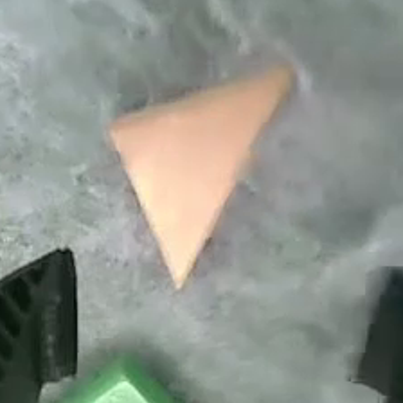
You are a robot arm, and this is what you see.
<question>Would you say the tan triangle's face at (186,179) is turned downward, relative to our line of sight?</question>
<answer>yes</answer>
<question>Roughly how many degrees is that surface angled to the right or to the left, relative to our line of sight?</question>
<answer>4 deg to the left</answer>
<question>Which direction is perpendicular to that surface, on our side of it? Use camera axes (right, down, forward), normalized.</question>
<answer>x=-0.04, y=0.19, z=-0.98</answer>
